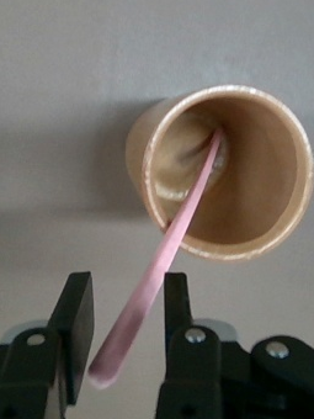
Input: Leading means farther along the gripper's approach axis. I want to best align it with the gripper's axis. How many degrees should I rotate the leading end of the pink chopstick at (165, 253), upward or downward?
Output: Turn it 5 degrees down
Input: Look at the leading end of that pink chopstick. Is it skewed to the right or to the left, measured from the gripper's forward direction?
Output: Right
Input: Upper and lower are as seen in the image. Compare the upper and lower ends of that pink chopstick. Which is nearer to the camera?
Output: Lower
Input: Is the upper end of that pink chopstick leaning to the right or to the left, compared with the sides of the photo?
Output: Right
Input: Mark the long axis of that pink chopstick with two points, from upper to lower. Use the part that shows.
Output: (225, 134) and (97, 387)
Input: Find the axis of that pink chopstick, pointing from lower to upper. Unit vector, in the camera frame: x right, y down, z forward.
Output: x=0.25, y=-0.36, z=0.90
